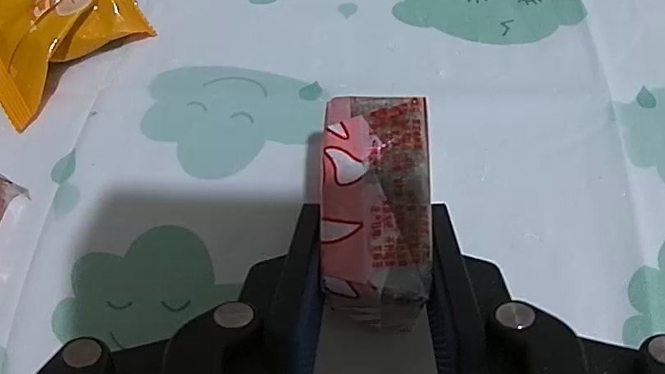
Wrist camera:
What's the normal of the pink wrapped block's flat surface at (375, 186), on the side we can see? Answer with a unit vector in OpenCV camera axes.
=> [-0.15, -0.40, -0.90]
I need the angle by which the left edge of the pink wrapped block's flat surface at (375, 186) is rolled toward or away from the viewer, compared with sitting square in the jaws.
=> 5 deg away
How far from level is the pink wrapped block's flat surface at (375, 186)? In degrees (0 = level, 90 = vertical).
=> 5 deg
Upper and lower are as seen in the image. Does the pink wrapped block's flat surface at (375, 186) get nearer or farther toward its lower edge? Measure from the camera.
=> nearer
